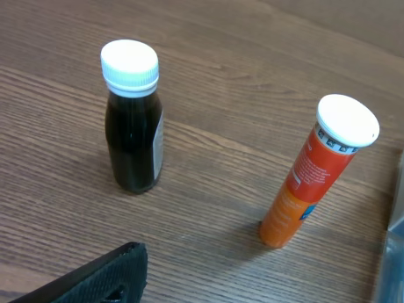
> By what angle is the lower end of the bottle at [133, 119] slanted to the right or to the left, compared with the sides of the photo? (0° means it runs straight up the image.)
to the right by 5°
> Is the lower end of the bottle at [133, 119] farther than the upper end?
yes
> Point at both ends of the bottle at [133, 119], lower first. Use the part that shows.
[139, 192] and [127, 40]
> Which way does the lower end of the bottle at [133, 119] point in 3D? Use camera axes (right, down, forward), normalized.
x=-0.08, y=0.76, z=0.65
